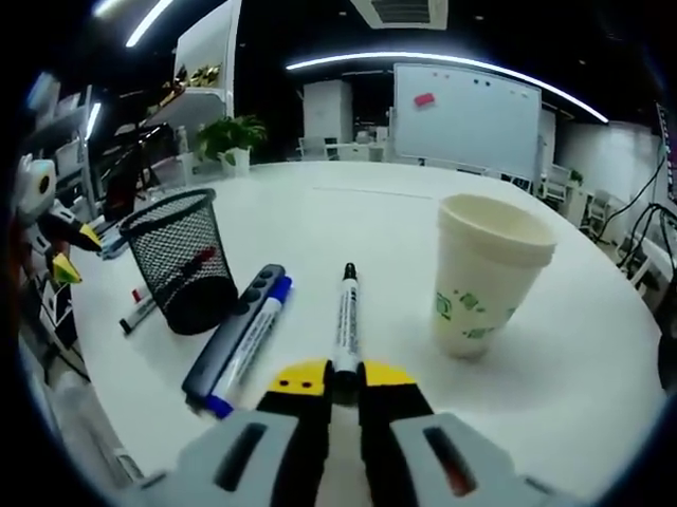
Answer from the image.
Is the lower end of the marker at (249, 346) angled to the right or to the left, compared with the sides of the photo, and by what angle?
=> 29 degrees to the left.
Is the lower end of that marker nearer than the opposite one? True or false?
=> True.
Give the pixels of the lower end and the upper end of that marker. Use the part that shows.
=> (214, 415) and (289, 277)
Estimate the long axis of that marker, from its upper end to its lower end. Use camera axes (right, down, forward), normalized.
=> (-0.20, 0.50, -0.84)
